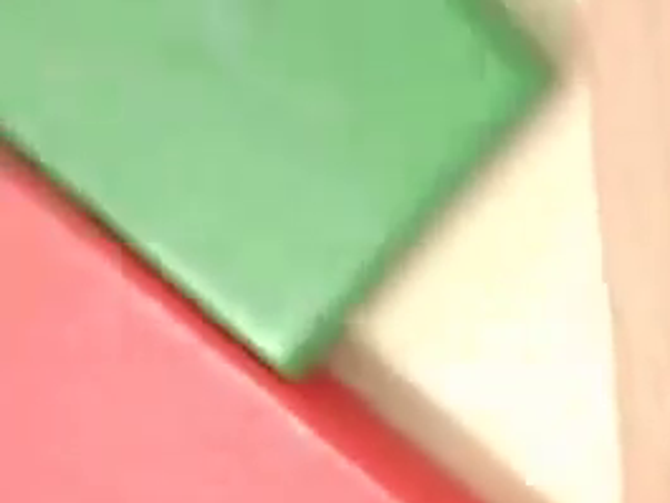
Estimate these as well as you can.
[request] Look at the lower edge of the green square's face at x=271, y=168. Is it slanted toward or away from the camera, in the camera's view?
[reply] Away from the camera.
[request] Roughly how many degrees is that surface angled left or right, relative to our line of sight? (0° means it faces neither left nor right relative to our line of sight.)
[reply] 25 deg left.
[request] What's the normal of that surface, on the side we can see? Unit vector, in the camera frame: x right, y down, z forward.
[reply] [-0.38, 0.23, -0.90]
